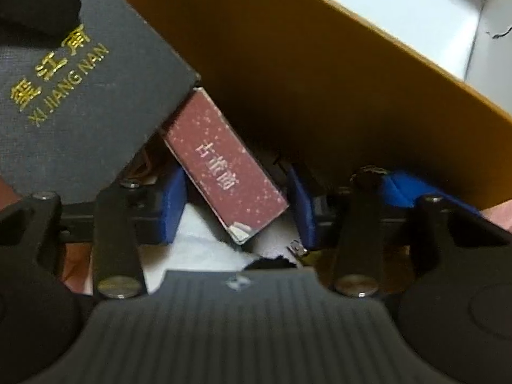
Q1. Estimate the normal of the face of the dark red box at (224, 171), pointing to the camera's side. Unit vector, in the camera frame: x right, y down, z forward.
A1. [0.19, 0.02, -0.98]

